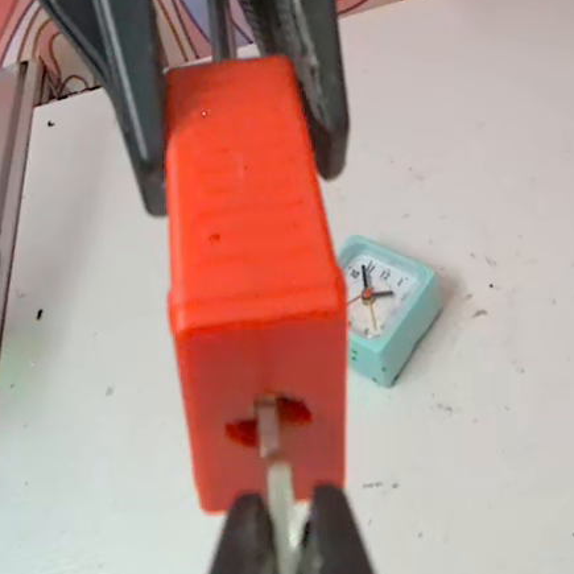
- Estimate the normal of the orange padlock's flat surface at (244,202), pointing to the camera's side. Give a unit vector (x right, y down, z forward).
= (-0.06, -0.61, -0.79)
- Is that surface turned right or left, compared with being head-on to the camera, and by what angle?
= 7° left
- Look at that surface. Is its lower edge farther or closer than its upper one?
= closer
